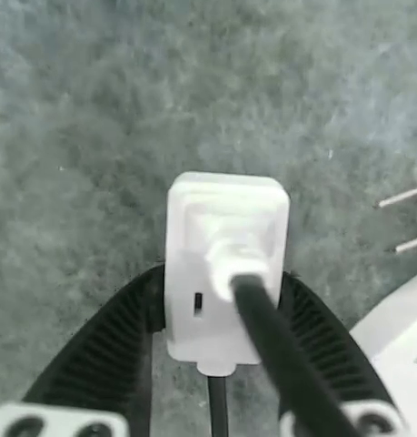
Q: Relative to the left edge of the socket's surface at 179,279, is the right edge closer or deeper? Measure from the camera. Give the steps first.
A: Normal (right, down, forward): [-0.08, 0.35, -0.93]
Result: Closer.
